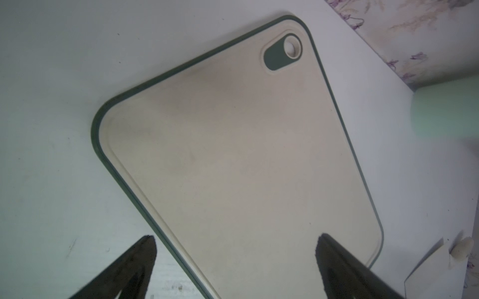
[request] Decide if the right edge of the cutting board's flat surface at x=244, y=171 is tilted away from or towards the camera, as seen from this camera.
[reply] Away
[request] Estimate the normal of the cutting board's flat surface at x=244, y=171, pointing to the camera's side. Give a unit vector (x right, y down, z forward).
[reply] (0.38, -0.01, -0.93)
